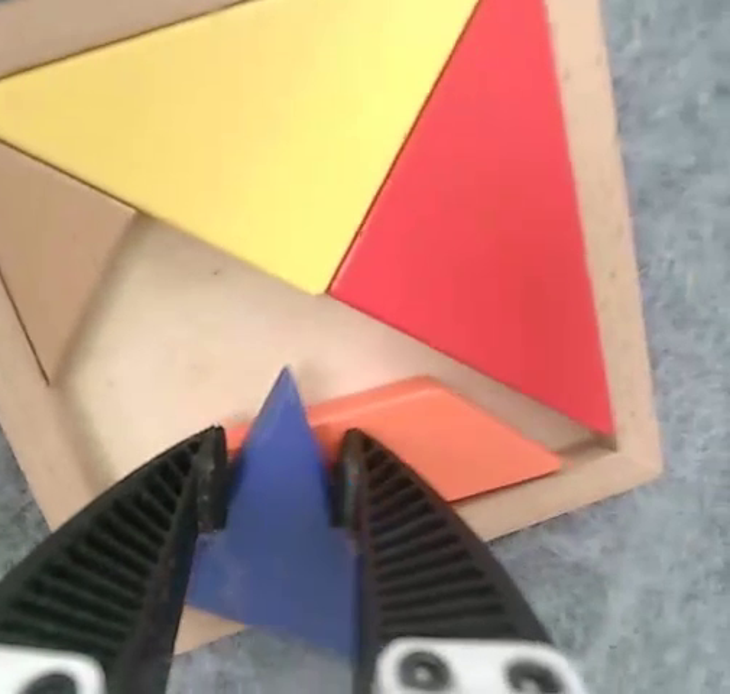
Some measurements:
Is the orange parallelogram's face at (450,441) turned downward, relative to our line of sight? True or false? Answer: True.
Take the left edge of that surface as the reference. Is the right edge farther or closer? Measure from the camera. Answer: Farther.
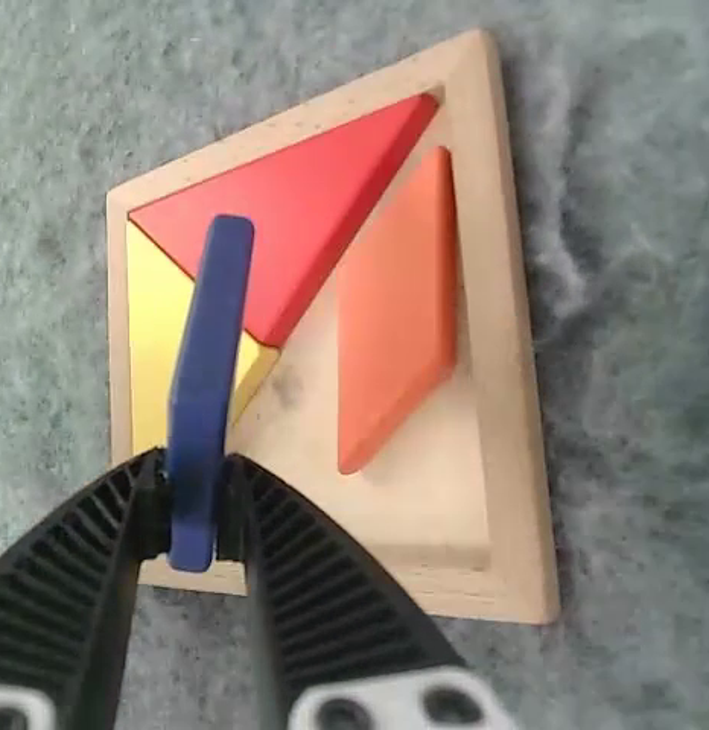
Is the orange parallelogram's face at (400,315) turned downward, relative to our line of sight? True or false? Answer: False.
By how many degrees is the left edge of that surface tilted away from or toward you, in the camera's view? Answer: 27 degrees away.
